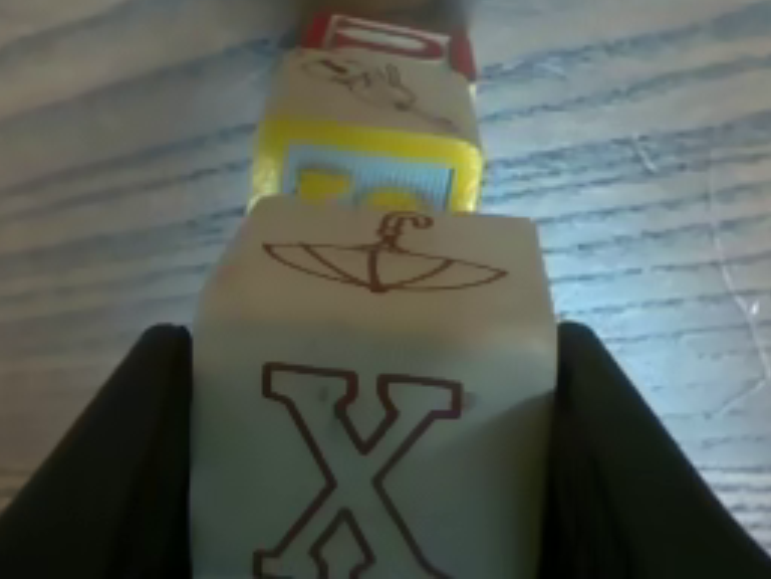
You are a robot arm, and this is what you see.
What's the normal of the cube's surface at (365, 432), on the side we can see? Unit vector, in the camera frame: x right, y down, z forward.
x=-0.01, y=0.31, z=-0.95

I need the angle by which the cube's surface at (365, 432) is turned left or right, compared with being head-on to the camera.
2° left

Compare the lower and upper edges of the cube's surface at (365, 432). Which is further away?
Lower

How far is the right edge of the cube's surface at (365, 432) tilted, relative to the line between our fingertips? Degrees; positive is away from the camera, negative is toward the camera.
-3

